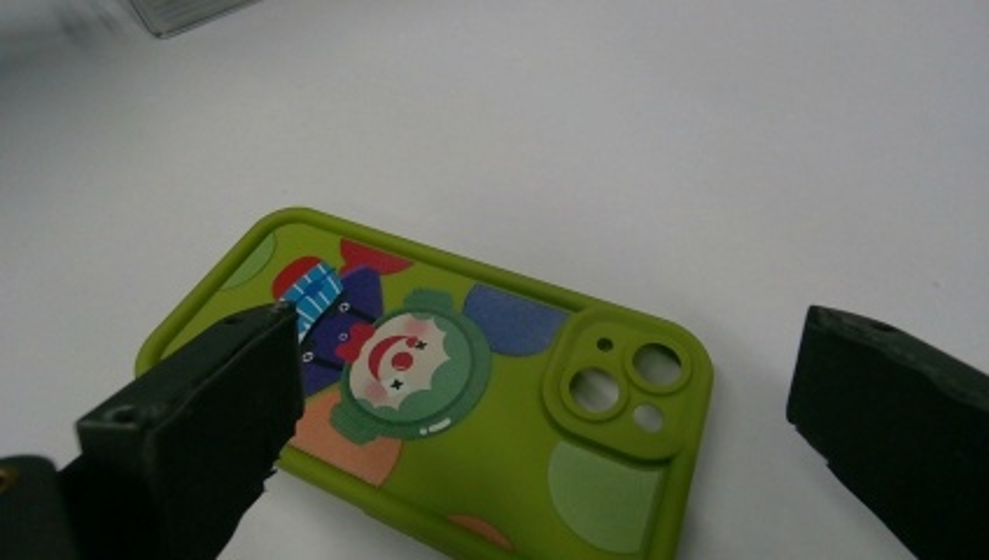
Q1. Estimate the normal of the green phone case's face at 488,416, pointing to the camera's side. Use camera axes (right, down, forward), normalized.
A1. (-0.07, -0.58, -0.81)

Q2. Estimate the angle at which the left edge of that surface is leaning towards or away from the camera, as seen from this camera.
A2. away by 5°

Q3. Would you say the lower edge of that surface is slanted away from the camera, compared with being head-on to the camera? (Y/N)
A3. N

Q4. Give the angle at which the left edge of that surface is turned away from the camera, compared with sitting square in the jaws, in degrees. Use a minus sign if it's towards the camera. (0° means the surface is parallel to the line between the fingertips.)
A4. 5

